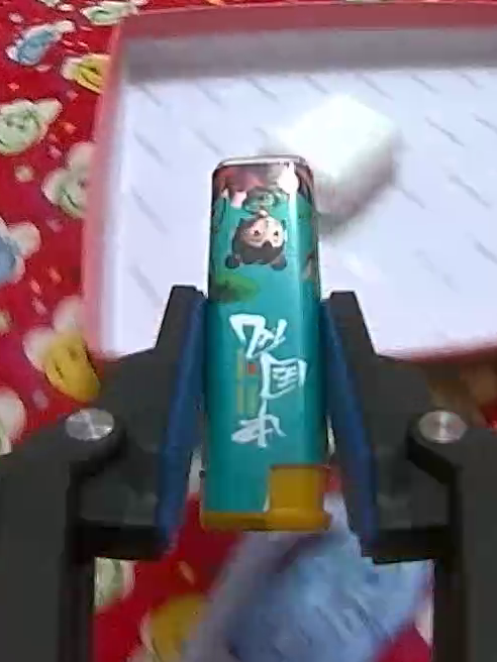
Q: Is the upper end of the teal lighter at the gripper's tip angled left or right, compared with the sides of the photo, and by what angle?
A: 0 deg
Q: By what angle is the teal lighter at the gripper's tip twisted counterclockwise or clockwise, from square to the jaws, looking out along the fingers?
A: 0 deg
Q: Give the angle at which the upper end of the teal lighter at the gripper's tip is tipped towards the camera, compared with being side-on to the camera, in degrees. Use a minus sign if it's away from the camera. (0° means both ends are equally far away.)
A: -7
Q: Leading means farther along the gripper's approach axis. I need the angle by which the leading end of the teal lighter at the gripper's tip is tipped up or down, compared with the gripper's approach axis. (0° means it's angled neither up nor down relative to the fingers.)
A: up by 51 deg
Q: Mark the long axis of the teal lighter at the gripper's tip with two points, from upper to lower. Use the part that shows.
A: (260, 155) and (262, 531)
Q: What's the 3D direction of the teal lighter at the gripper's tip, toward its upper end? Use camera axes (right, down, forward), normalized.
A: x=0.00, y=-0.99, z=0.13
